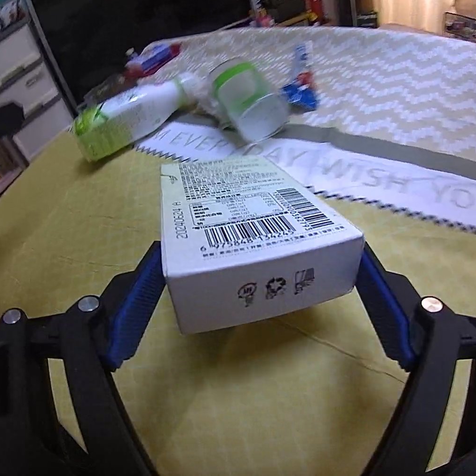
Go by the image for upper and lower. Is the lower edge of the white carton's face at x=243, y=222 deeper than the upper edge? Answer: no
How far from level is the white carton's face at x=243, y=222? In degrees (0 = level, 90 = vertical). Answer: 21°
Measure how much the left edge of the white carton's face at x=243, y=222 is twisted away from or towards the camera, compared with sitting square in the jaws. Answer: away from the camera by 1°
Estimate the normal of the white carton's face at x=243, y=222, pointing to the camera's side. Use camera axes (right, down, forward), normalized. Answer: x=-0.05, y=-0.79, z=-0.61
